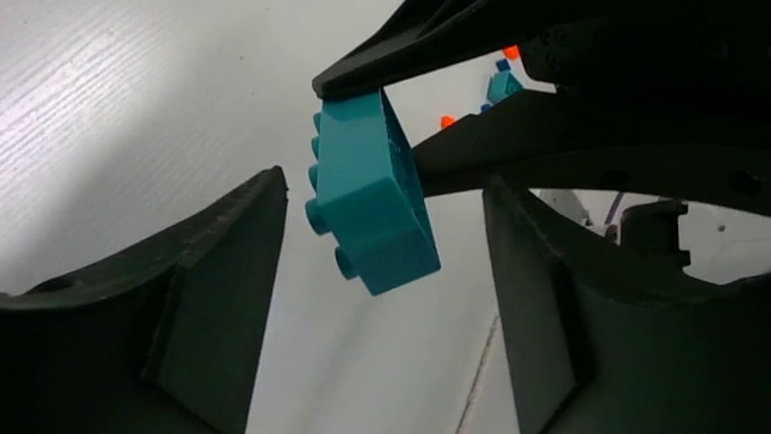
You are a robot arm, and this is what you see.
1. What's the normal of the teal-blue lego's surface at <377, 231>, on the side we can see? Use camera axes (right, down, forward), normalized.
[0.08, 0.60, -0.80]
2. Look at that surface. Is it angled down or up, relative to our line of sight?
Down
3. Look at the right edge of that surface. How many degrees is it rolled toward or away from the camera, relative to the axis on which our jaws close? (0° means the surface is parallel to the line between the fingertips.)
6 deg away from the camera
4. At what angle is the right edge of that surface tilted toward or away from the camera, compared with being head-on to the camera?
5 deg away from the camera
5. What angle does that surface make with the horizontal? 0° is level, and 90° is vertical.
55 deg
